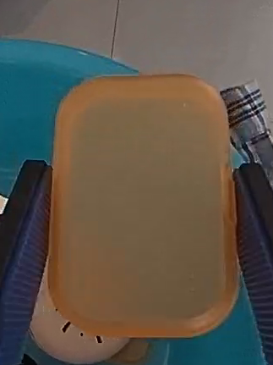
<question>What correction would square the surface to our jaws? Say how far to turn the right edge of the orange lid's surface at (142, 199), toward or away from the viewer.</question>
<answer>turn it 4° away from the viewer</answer>
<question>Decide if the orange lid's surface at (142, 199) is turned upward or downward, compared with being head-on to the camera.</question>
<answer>up</answer>
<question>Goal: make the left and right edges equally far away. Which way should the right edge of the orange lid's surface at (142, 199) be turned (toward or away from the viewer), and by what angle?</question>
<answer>turn it 3° away from the viewer</answer>
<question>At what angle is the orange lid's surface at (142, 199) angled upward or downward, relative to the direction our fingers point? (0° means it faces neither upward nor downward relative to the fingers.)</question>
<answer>43° up</answer>
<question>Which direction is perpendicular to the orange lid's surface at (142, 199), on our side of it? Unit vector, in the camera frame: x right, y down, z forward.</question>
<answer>[-0.06, -0.21, -0.98]</answer>
